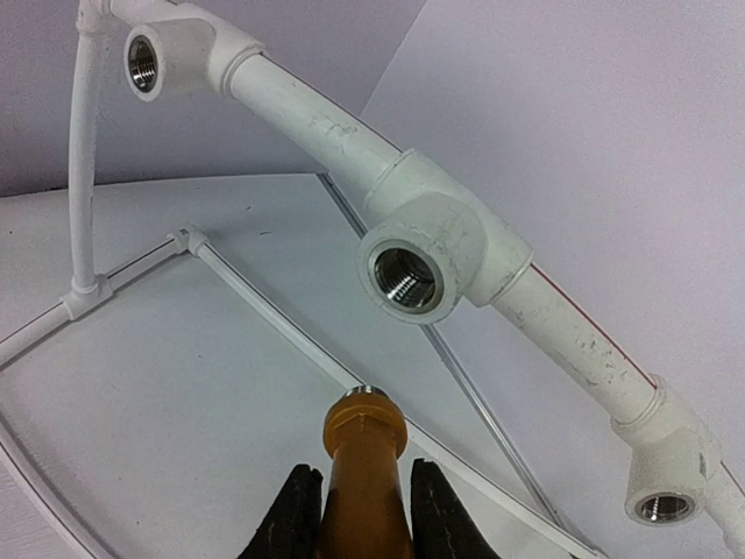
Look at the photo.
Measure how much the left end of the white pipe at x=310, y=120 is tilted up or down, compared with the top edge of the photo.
Up by 39°
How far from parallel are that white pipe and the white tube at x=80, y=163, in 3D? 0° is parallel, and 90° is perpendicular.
90°
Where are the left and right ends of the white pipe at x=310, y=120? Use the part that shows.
x=239, y=65 and x=380, y=178
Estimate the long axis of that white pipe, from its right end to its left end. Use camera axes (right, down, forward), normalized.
(-0.74, -0.67, 0.05)
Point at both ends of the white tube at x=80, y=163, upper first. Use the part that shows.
x=93, y=33 and x=85, y=292
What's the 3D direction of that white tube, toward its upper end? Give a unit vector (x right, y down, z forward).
(0.49, -0.59, -0.65)
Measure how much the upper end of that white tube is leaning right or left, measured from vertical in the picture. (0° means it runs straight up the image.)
Right by 2°
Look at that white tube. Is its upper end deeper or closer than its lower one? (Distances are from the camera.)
Closer
